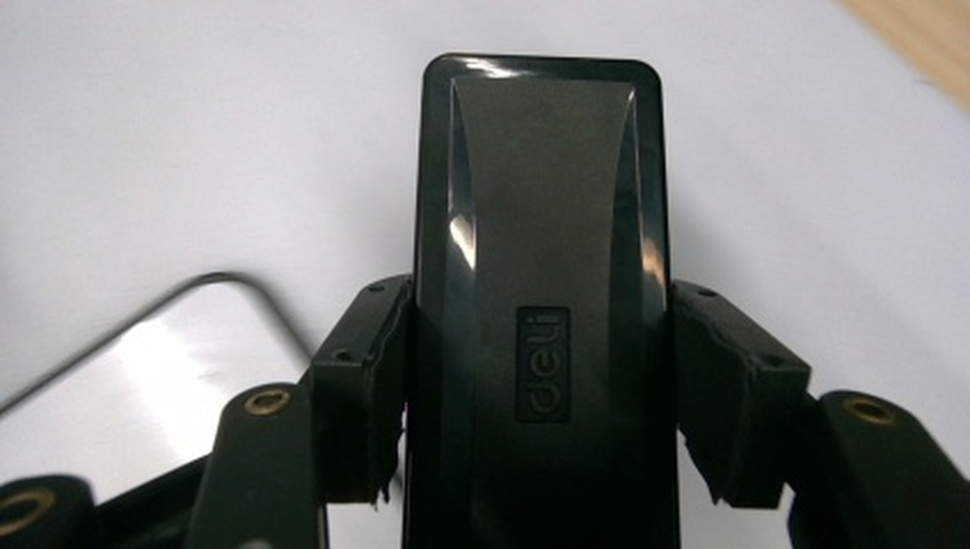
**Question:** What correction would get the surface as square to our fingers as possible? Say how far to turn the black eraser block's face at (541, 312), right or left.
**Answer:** turn it right by 1°

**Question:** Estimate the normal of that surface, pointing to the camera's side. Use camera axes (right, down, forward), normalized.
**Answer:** x=-0.01, y=-0.12, z=-0.99

